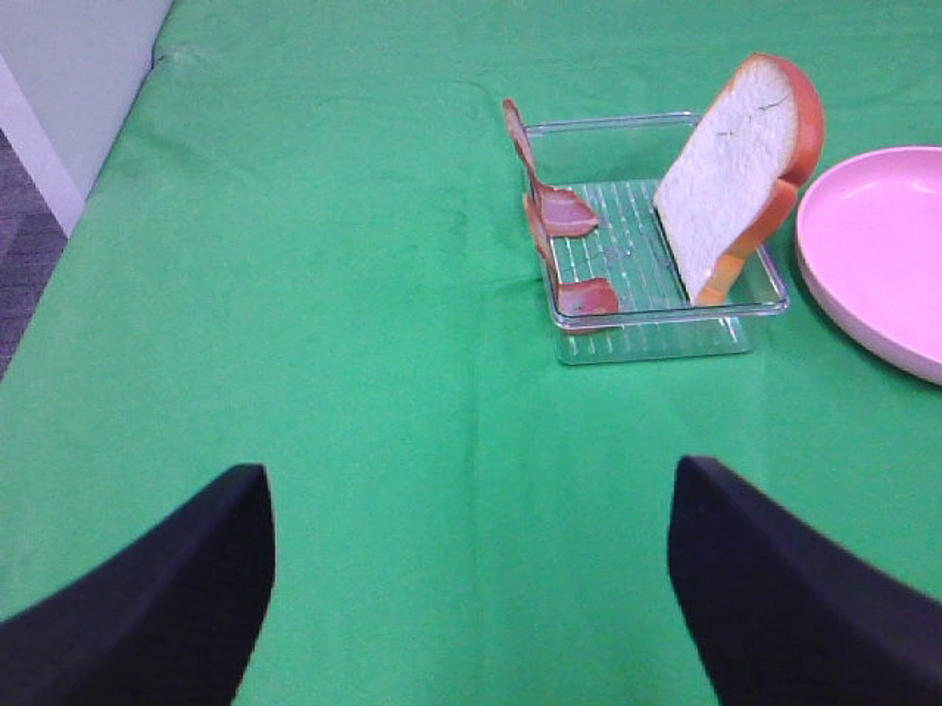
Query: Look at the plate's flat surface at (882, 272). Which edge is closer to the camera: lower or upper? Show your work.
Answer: Normal (right, down, forward): (0.02, -0.59, -0.81)
Result: Lower
